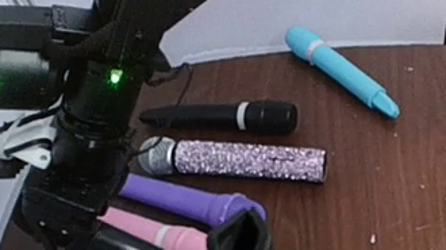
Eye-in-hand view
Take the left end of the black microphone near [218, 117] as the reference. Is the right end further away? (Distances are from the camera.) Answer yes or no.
No.
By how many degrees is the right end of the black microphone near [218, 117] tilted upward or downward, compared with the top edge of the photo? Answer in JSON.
{"direction": "down", "degrees": 1}
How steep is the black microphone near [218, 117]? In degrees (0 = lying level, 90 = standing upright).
4 degrees.
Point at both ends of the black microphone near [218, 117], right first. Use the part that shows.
[297, 120] and [139, 118]
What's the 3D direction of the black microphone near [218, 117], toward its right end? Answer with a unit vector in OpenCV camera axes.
x=0.87, y=0.02, z=-0.49
